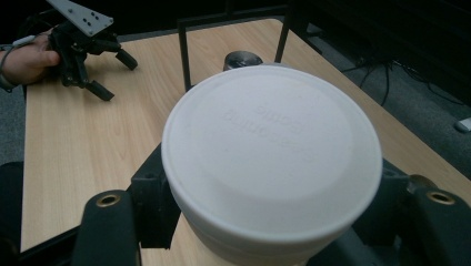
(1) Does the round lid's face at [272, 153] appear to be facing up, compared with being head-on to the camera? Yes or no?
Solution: Yes.
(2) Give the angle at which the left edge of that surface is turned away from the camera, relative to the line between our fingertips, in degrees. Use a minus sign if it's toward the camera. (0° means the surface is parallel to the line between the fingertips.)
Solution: 0
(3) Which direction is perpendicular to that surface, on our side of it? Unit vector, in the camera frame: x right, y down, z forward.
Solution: x=0.02, y=-0.59, z=-0.81
